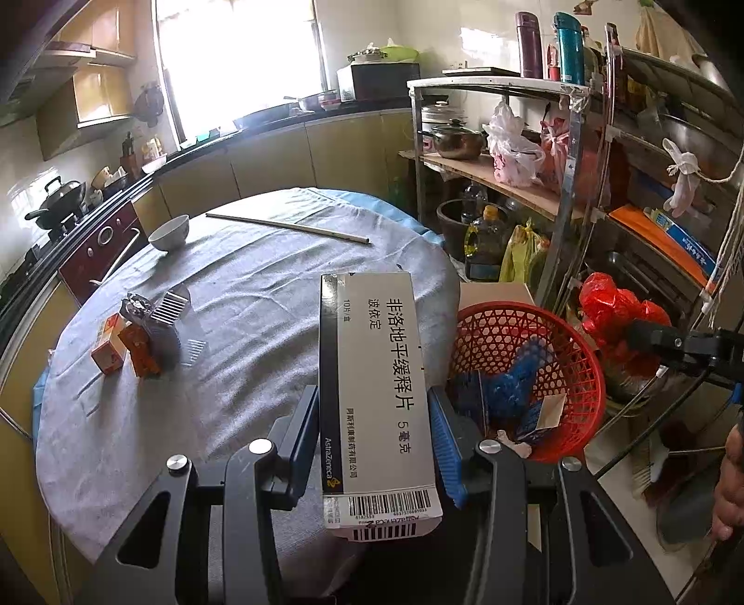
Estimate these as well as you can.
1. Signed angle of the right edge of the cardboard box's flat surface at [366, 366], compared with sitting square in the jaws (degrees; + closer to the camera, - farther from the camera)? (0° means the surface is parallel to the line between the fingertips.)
-3
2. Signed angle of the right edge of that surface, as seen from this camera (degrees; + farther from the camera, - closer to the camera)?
3
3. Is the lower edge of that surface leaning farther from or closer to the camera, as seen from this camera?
closer
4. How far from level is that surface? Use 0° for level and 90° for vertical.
18°
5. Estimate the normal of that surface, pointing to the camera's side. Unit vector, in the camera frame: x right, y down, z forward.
(0.07, -0.54, -0.84)
